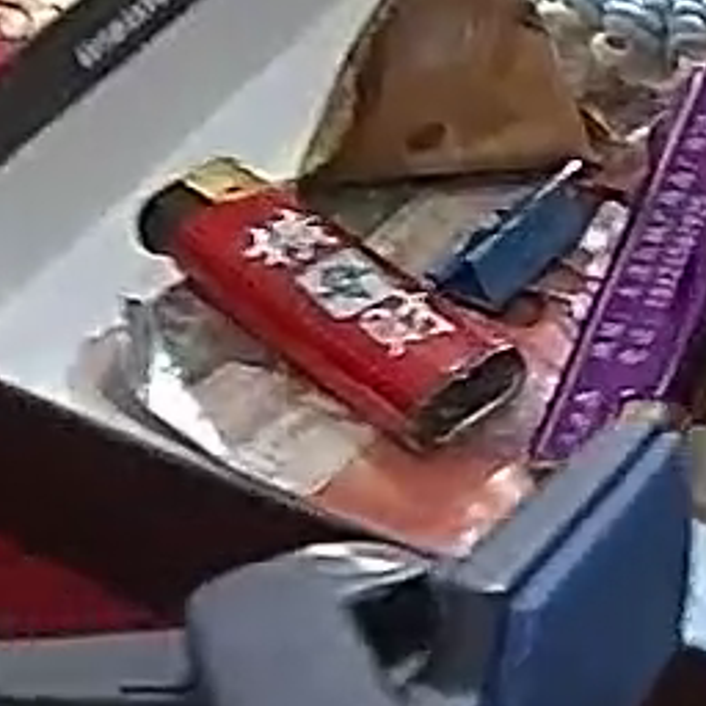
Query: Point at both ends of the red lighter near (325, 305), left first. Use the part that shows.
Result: (157, 185) and (497, 421)
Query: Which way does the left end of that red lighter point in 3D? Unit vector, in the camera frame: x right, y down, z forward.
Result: (-0.62, -0.42, 0.67)
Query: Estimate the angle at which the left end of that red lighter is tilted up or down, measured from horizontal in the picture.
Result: 35° up
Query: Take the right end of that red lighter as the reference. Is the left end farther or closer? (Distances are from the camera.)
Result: farther
